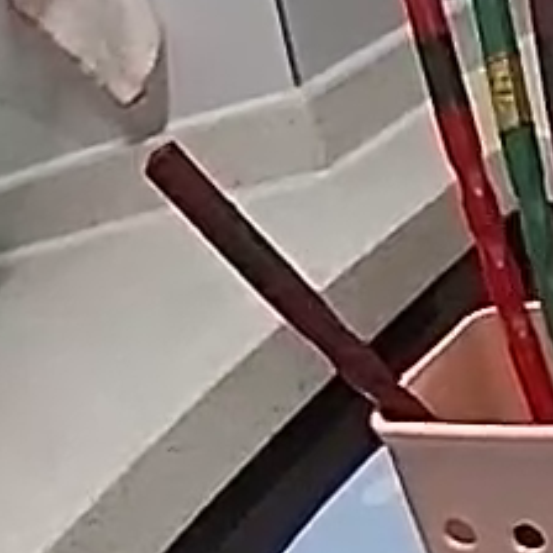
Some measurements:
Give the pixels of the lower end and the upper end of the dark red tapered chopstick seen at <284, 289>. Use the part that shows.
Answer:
<420, 427> and <153, 150>
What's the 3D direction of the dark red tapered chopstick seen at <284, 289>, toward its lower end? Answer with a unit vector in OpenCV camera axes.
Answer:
(0.70, 0.68, 0.22)
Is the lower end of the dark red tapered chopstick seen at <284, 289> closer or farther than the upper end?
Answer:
farther
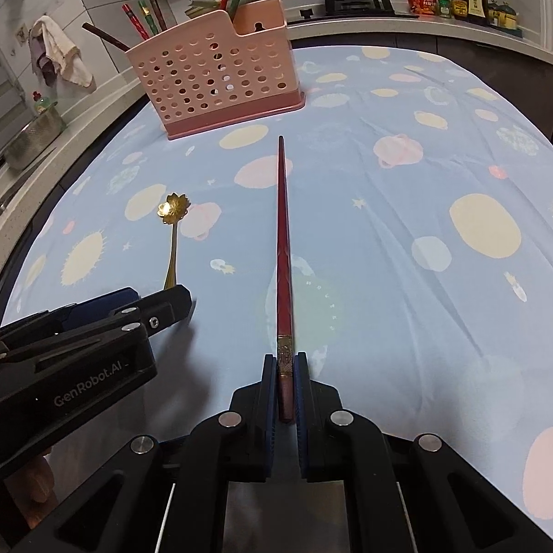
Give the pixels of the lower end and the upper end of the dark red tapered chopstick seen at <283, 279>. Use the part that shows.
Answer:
<287, 423> and <281, 135>
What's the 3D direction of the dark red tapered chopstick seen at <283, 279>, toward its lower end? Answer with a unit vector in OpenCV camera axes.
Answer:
(0.00, 0.80, -0.59)
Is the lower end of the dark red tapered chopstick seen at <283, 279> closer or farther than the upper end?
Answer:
closer
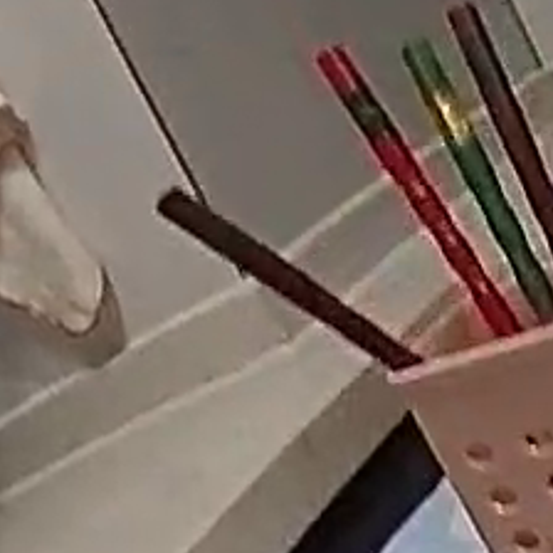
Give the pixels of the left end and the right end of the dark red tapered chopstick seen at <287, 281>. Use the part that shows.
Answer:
<161, 196> and <414, 368>
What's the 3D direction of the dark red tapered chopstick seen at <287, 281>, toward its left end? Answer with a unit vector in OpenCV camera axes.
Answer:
(-0.81, -0.58, -0.11)
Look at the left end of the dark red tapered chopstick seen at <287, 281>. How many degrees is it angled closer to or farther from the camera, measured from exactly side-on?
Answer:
7° closer
